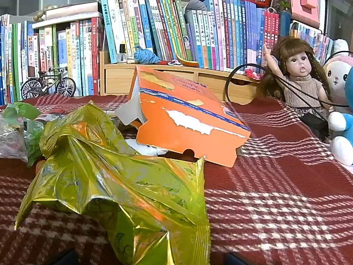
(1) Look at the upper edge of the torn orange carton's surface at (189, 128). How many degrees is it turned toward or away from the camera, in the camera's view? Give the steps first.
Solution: Normal (right, down, forward): (0.32, 0.20, -0.92)
Result: toward by 12 degrees
